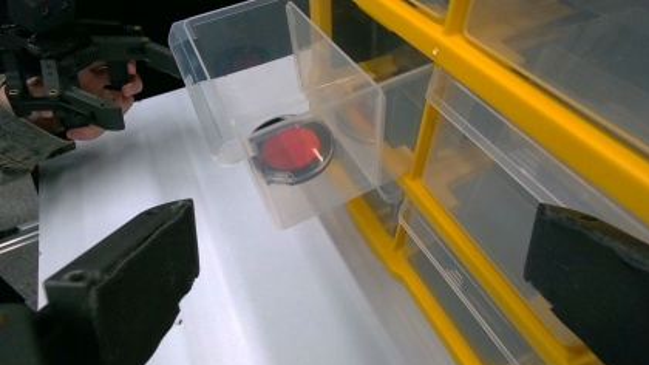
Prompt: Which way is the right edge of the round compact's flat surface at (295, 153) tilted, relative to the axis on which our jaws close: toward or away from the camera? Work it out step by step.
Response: Normal (right, down, forward): (0.46, 0.70, -0.54)
Line between the fingertips: (1.00, 0.01, 0.00)
Result: Away.

